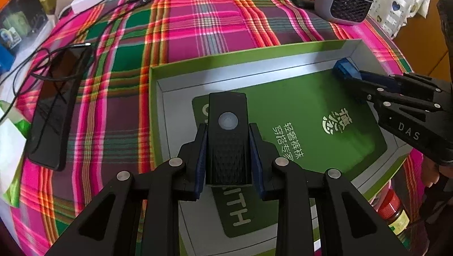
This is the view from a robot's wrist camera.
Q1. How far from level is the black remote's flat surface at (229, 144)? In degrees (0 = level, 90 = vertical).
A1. 1°

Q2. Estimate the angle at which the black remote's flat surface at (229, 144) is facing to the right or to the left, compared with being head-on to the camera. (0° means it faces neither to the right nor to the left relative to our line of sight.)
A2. 4° to the right

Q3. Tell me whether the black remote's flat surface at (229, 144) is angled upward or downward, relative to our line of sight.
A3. upward

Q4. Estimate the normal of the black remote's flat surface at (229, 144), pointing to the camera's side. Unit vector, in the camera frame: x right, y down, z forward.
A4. [0.04, -0.35, -0.94]

